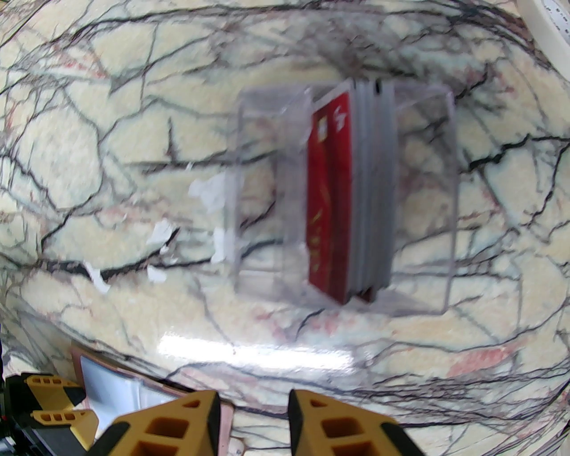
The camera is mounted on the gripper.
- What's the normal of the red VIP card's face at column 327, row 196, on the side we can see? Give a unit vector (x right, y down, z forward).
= (-0.94, 0.01, -0.33)
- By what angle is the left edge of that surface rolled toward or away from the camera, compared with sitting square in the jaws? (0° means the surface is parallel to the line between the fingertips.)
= Away by 76°
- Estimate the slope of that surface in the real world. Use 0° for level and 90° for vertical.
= 66°
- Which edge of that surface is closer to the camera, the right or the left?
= Right
